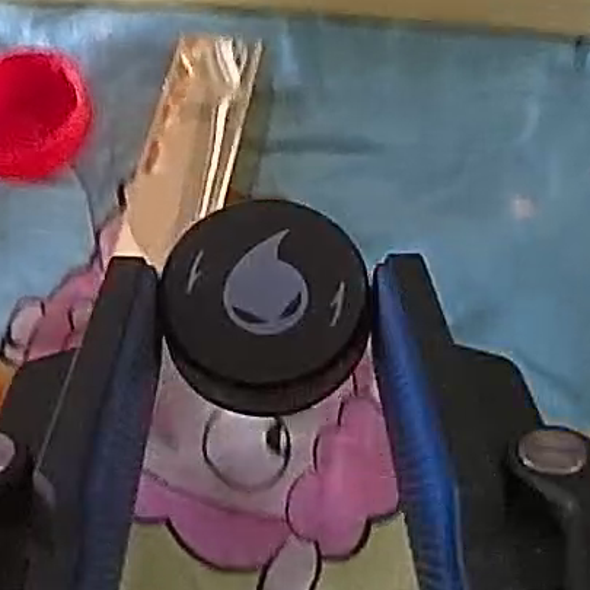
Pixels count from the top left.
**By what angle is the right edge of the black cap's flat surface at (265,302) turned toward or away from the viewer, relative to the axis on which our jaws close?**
Toward the viewer by 4°.

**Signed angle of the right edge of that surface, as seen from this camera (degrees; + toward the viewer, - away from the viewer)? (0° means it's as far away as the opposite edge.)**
5

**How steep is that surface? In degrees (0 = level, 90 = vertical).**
6°.

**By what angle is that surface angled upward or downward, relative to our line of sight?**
Upward by 21°.

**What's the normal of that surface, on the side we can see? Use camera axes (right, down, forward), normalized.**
x=-0.05, y=-0.37, z=-0.93

